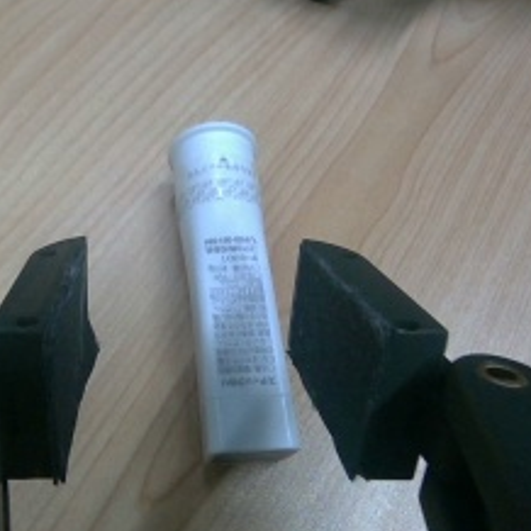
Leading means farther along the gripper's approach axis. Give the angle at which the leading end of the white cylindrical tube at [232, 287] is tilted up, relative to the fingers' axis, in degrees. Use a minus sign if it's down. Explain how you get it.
Ends: upper [208, 122]; lower [256, 458]
Axis, lower to upper (right, down, forward): x=-0.15, y=-0.89, z=0.43
Fingers: x=-0.21, y=-0.30, z=0.93
Result: 46
